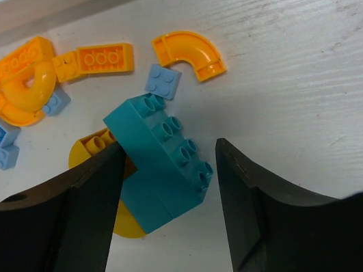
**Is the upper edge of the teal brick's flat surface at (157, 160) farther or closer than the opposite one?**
Closer.

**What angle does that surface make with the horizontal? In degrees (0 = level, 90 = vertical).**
2°.

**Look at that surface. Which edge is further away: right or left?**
Left.

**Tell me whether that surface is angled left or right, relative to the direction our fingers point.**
Left.

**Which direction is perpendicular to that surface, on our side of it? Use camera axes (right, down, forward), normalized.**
(-0.24, 0.24, -0.94)

